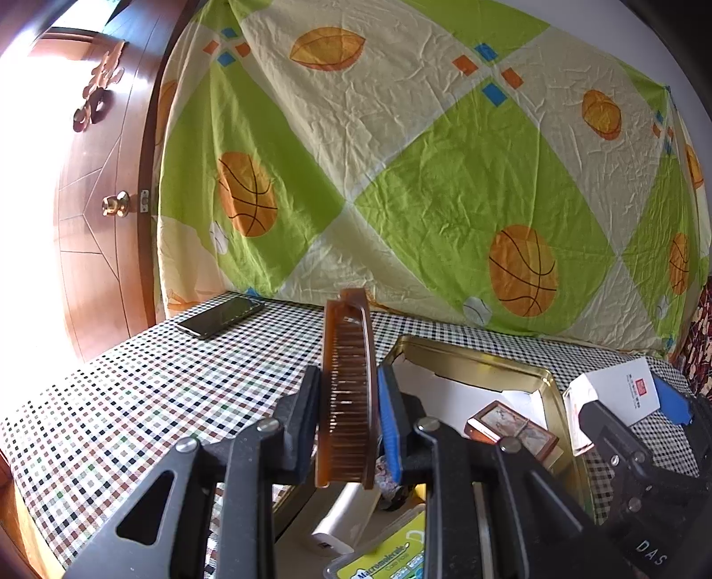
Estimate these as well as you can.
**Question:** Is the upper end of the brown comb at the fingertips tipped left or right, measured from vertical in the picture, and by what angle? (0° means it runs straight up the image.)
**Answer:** Left by 1°

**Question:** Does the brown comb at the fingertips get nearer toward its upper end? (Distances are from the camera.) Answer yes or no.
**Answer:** No

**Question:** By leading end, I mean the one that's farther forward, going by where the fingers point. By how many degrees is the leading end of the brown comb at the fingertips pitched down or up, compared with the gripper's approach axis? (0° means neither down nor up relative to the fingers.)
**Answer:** Up by 39°

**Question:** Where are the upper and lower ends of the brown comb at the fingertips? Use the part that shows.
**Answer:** <346, 288> and <349, 488>

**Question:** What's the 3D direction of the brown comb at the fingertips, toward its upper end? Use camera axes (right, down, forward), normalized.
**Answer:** [-0.03, -0.78, 0.63]

